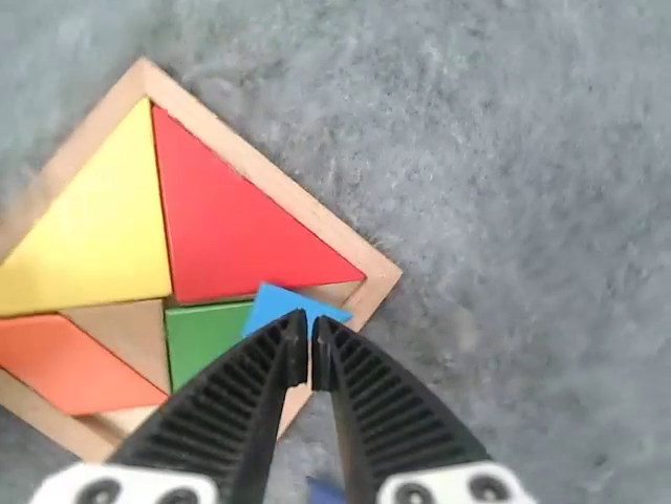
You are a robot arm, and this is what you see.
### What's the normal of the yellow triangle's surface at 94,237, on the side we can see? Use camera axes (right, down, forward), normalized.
(0.10, 0.01, -0.99)

